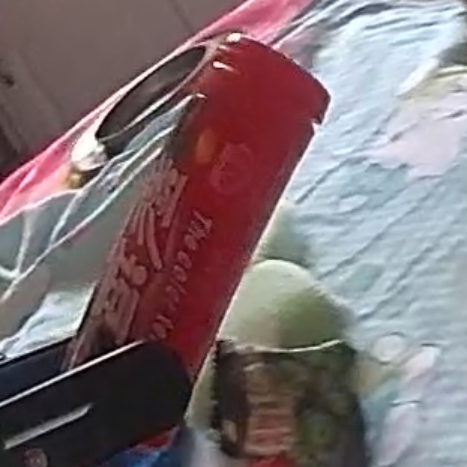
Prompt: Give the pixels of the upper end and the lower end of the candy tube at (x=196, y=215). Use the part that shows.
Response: (x=283, y=54) and (x=124, y=382)

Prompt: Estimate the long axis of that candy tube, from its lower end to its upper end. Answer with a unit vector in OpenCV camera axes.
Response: [0.48, -0.88, 0.00]

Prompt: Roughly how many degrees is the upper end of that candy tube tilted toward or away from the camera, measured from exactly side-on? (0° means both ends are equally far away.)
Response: 0°.

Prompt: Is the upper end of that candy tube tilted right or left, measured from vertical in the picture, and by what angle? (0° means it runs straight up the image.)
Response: 26° right.

